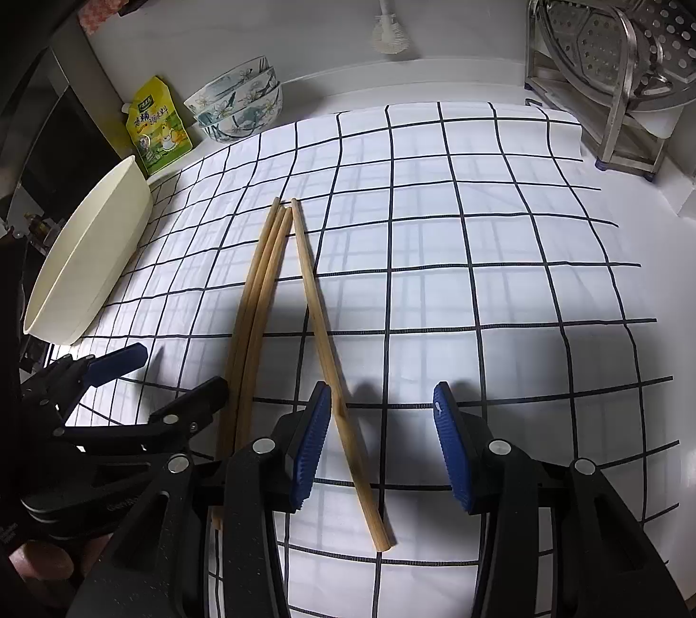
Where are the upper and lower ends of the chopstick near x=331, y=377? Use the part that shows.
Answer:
x=294, y=198 and x=385, y=550
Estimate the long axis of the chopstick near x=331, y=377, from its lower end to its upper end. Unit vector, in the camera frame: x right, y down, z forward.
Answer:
(-0.24, -0.82, 0.52)
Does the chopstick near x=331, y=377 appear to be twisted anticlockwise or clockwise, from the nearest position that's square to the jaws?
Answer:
Anticlockwise.
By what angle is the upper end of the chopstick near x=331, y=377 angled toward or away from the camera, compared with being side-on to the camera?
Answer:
30° away.
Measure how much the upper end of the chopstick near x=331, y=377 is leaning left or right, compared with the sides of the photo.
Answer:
14° left.
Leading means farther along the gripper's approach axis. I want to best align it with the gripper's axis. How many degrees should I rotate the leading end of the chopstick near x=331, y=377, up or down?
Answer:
Turn it 47° down.
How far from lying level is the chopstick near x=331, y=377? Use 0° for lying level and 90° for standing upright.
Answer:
0°.
